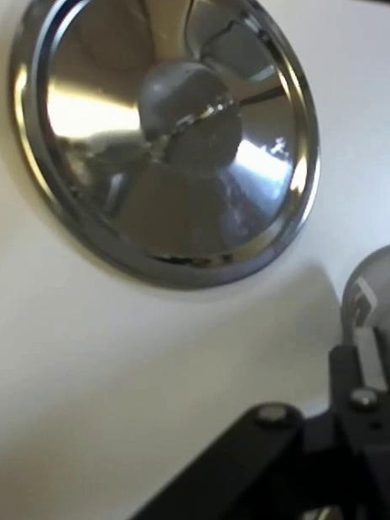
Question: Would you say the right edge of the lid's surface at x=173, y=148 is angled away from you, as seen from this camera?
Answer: Yes

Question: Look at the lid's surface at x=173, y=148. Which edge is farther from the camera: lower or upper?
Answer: Upper

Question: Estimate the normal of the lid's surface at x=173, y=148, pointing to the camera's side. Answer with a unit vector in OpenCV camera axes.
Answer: (0.45, -0.13, -0.88)

